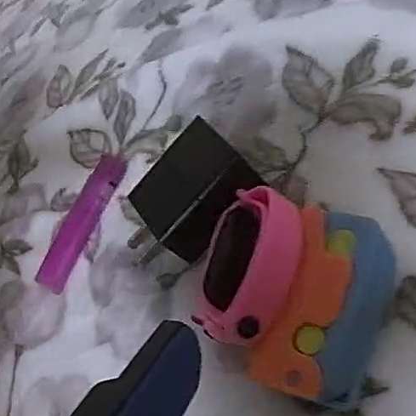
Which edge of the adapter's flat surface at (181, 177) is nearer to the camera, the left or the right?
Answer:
the right edge
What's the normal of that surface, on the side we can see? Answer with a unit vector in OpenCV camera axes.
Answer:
(-0.55, -0.40, -0.73)
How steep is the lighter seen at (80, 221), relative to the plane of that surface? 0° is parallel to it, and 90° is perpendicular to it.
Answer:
5 degrees
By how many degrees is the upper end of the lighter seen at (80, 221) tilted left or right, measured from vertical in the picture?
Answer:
right by 29 degrees
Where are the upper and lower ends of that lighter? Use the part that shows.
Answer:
(118, 155) and (46, 287)
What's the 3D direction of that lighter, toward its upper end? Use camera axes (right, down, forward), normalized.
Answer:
(0.47, -0.85, 0.25)
